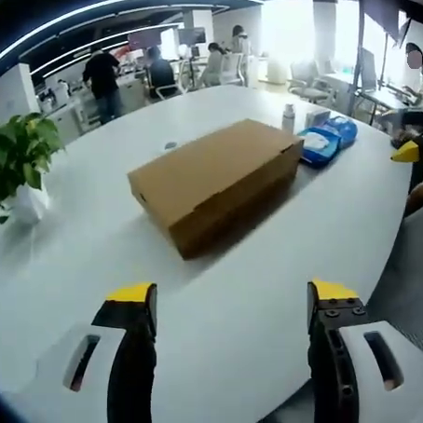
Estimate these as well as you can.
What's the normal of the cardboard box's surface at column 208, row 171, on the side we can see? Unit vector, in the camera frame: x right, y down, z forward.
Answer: (-0.13, -0.65, -0.75)
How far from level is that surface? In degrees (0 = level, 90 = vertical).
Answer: 2 deg
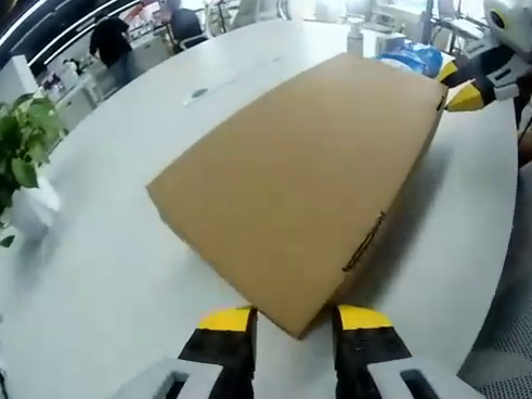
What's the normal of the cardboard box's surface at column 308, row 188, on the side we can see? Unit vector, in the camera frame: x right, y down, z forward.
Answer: (-0.16, -0.55, -0.82)
